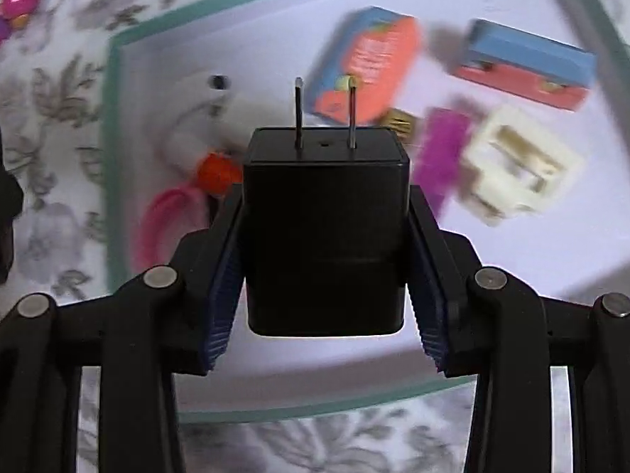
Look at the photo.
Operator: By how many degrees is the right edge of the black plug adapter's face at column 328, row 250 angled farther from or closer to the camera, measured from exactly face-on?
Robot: Closer by 2°.
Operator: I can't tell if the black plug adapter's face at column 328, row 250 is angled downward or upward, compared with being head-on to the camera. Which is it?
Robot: Down.
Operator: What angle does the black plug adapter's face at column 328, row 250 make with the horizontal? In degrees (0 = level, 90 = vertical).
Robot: 34°.
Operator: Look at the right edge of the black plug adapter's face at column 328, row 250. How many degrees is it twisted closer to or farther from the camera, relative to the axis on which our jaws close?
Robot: Closer by 3°.
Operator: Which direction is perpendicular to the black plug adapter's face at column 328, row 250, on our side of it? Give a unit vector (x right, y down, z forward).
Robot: (-0.05, 0.47, -0.88)
